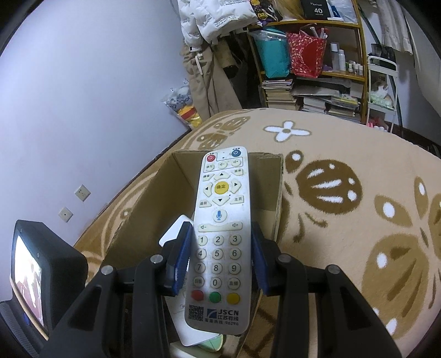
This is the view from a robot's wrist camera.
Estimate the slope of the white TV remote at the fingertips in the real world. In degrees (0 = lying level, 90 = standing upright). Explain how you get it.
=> Ends: lower (215, 334); upper (224, 146)
Axis, upper to lower (right, down, forward): (-0.04, 0.84, -0.55)
Up: (-0.30, -0.67, -0.68)
Result: 10°.
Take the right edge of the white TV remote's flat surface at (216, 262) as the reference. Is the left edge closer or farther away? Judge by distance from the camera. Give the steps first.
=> Normal (right, down, forward): (-0.29, -0.53, -0.80)
Result: Farther away.
